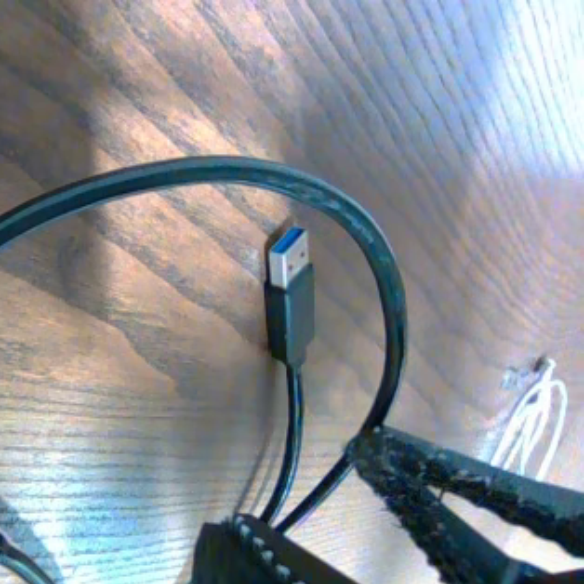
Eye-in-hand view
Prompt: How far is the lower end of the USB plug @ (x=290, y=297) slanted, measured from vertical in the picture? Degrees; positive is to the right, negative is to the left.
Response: 1

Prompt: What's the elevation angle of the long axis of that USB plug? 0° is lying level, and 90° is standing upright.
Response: 1°.

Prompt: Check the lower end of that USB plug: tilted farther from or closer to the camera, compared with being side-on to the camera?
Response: Farther from the camera.

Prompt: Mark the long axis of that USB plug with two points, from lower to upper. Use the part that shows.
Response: (x=290, y=367) and (x=289, y=228)

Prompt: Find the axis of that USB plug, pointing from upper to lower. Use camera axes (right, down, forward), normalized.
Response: [0.02, 0.82, 0.58]

